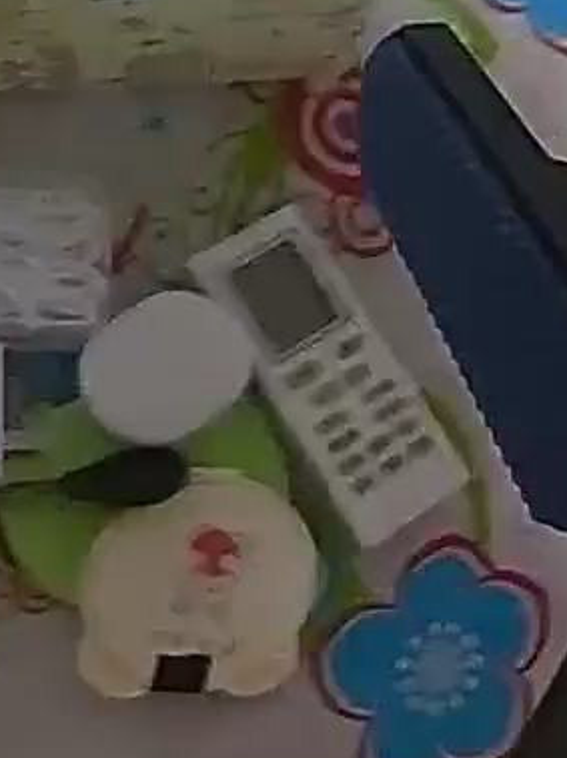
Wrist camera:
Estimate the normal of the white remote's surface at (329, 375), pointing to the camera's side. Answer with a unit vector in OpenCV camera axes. x=0.31, y=-0.21, z=-0.93
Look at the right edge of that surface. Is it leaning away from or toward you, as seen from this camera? away
